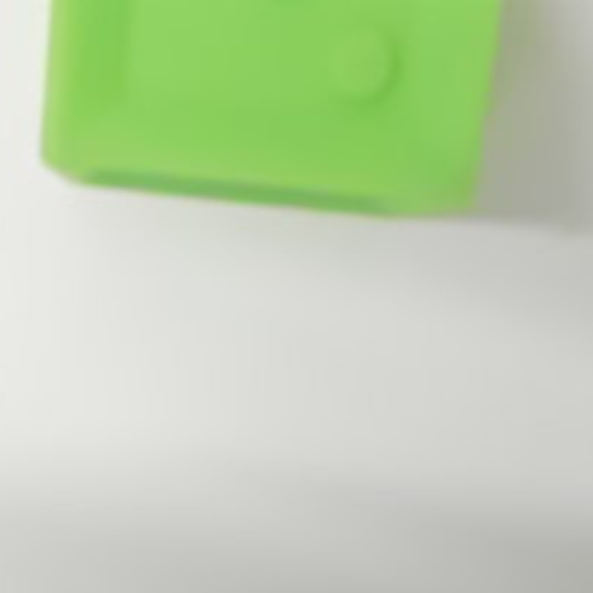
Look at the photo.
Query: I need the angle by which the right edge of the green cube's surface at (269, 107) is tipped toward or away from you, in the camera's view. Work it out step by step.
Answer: Normal (right, down, forward): (0.10, -0.01, -0.99)
Result: Away by 5 degrees.
